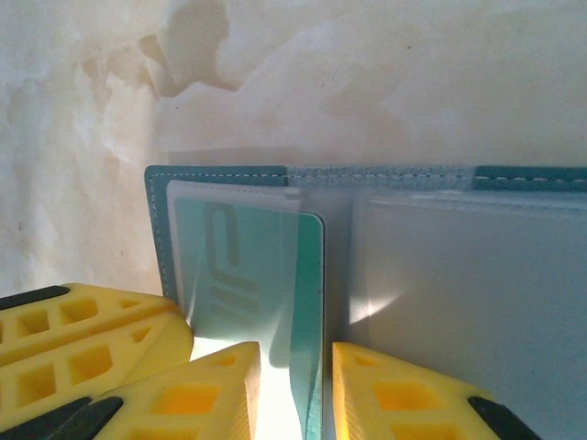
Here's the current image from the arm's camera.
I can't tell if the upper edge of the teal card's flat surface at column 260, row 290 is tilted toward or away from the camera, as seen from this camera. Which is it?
Toward

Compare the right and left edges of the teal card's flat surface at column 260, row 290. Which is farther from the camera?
Left

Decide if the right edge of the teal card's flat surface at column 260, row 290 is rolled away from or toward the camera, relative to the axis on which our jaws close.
Toward

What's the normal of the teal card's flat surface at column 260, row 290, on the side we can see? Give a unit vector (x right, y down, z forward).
[-0.50, 0.18, -0.85]

